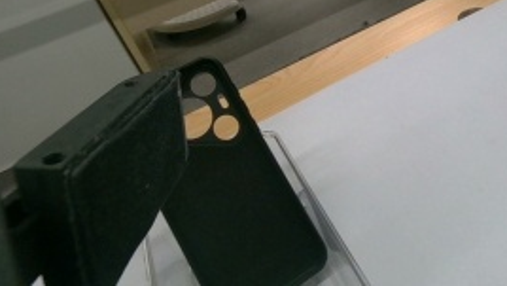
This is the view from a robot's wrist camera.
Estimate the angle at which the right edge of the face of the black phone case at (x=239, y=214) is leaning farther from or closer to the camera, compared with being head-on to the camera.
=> 3 degrees closer to the camera.
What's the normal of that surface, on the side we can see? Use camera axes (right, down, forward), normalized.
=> x=-0.03, y=-0.06, z=-1.00
